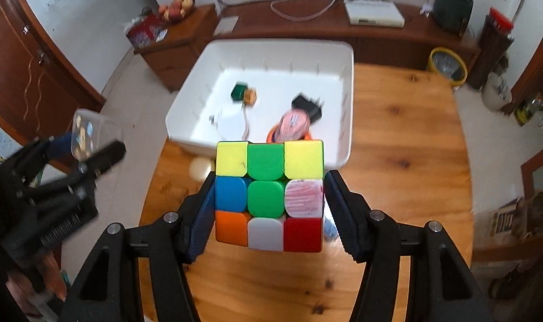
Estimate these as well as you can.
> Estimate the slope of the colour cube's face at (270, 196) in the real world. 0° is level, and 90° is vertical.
14 deg
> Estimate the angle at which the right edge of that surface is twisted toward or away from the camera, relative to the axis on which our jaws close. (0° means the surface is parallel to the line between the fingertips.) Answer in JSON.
{"direction": "toward", "degrees": 10}
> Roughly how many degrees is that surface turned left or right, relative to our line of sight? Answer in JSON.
{"direction": "left", "degrees": 11}
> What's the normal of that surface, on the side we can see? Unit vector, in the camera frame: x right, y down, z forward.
x=-0.19, y=-0.11, z=-0.98
